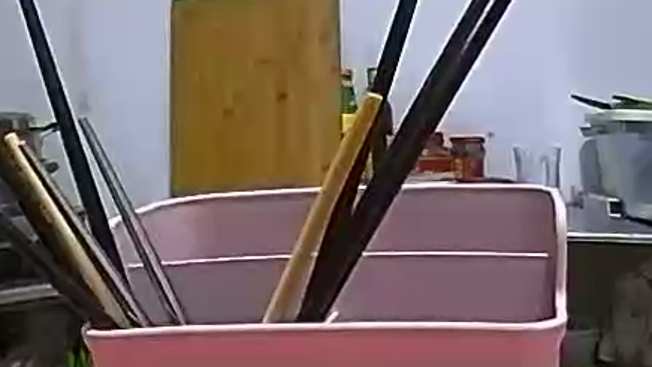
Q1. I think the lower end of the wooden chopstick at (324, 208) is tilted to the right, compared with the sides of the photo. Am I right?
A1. No.

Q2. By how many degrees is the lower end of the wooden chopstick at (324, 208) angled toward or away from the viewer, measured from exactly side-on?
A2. 17 degrees away.

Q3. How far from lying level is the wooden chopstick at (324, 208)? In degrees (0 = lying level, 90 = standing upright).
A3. 61 degrees.

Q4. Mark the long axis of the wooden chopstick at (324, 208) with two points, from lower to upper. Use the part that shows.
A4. (274, 325) and (375, 93)

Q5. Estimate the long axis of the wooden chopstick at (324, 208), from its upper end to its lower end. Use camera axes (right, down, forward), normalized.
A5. [-0.37, 0.89, 0.26]

